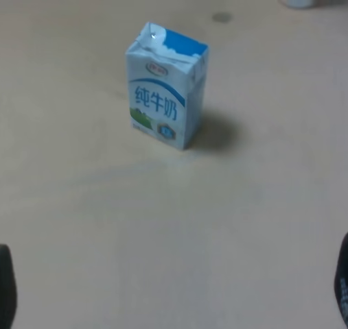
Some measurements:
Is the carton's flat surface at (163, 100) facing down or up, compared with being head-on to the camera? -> down
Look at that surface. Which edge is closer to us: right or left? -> the right edge
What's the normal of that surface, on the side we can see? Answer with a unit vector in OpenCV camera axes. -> (-0.48, 0.71, -0.51)
